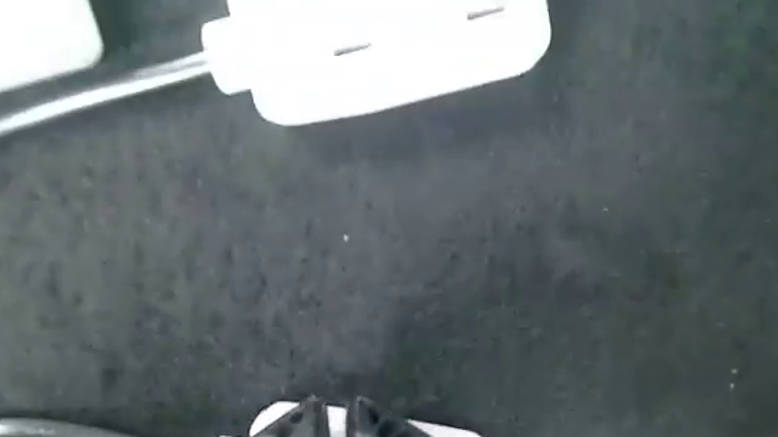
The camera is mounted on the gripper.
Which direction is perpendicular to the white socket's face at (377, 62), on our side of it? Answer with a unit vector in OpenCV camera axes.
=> [-0.06, 0.13, -0.99]
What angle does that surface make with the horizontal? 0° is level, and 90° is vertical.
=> 2 degrees
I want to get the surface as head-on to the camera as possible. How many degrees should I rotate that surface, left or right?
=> Turn it 5 degrees right
